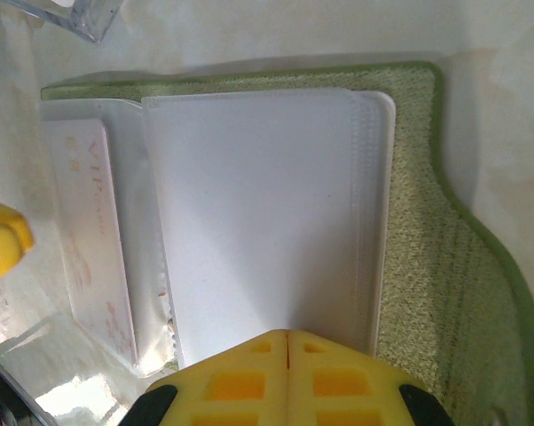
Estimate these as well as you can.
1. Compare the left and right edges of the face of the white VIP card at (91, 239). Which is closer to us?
Right
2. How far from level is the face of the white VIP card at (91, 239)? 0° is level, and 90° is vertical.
4°
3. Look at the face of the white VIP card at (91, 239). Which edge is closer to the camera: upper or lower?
Upper
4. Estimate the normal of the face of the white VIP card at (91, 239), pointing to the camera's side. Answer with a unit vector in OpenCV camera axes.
x=-0.66, y=0.20, z=-0.72
